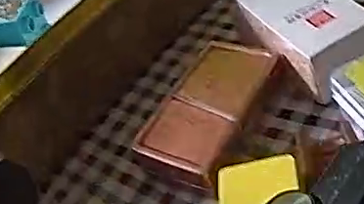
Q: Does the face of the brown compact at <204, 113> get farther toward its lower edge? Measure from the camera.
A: No.
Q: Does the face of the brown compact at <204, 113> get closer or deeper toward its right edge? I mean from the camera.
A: Closer.
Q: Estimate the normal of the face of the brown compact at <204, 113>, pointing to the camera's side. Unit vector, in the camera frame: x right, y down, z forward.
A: x=-0.35, y=-0.71, z=-0.61
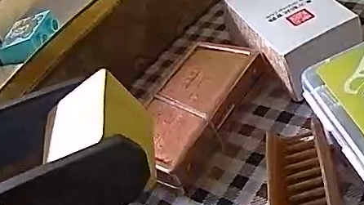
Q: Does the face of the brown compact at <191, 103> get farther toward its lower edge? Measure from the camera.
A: No.
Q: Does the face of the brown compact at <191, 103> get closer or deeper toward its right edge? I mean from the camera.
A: Closer.
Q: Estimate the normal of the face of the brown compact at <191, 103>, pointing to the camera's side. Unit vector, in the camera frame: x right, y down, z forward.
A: x=-0.40, y=-0.70, z=-0.59
